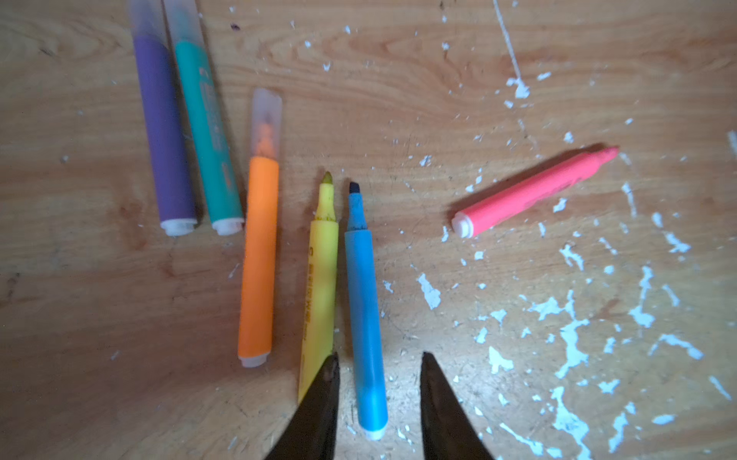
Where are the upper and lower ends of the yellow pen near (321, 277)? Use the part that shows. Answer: (329, 172) and (311, 401)
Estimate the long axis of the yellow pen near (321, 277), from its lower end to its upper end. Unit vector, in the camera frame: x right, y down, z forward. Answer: (0.07, -0.99, 0.09)
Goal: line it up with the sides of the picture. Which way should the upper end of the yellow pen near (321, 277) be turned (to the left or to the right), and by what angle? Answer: turn it 5 deg left
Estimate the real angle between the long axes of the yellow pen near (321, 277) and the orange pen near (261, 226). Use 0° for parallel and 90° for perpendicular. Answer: 4 deg
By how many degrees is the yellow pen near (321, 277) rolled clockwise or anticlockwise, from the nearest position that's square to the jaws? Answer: 5 deg clockwise
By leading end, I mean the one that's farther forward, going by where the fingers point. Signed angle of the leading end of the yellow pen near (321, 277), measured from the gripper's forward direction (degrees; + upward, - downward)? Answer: 56
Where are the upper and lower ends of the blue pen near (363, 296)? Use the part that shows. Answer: (354, 181) and (374, 440)
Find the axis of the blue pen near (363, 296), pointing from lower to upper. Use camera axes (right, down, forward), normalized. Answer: (-0.08, -0.99, 0.09)
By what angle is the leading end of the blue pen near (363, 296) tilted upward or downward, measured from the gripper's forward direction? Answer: 57 deg up
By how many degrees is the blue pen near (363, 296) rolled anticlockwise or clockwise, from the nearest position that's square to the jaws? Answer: 6 deg anticlockwise
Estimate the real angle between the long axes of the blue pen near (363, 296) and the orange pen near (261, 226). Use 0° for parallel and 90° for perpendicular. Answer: 5 deg
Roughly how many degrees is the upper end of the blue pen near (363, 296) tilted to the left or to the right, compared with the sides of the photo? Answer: 4 deg left
